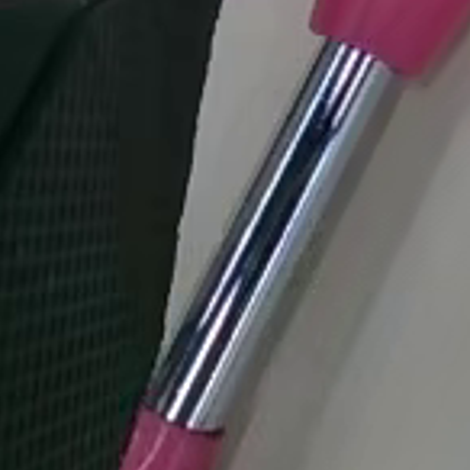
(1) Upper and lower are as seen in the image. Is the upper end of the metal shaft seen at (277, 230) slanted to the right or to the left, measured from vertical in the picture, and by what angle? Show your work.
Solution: Ends: upper (367, 54); lower (177, 425)
Result: To the right by 27 degrees
